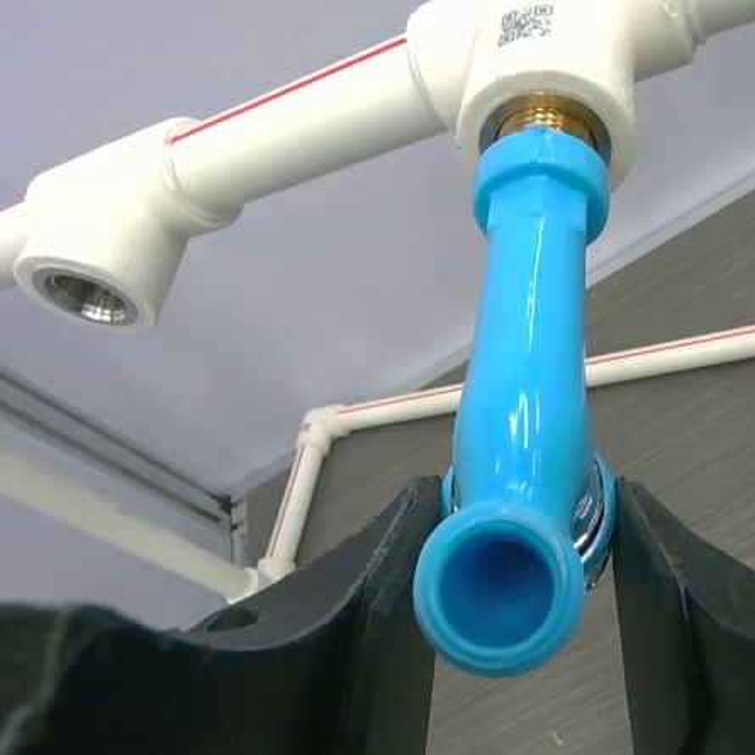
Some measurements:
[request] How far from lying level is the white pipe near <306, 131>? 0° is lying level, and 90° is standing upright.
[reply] 1 degree
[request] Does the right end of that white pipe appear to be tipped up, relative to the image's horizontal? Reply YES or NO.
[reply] YES
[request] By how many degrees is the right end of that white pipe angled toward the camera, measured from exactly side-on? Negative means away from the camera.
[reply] 36
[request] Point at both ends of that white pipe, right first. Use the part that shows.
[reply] <426, 81> and <179, 184>
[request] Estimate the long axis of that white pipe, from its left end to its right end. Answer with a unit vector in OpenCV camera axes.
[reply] [0.79, -0.17, -0.59]
